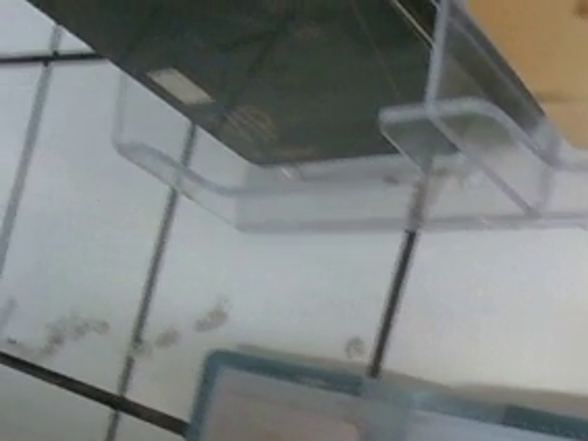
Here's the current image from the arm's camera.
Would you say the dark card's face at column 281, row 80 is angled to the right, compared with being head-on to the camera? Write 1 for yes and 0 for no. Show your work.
Normal (right, down, forward): x=-0.38, y=0.87, z=-0.33
Result: 0

